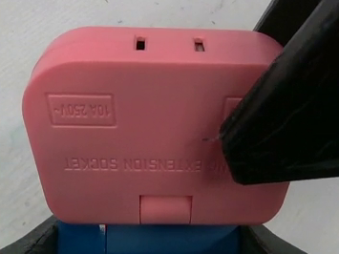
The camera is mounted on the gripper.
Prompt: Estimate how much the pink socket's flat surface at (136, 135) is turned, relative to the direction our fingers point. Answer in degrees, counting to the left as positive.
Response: -2

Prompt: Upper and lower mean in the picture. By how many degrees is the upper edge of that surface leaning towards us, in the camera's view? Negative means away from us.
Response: 36

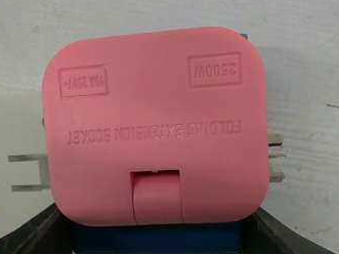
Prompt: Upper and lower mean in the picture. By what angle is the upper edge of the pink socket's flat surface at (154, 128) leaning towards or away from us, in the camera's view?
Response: 0 degrees.

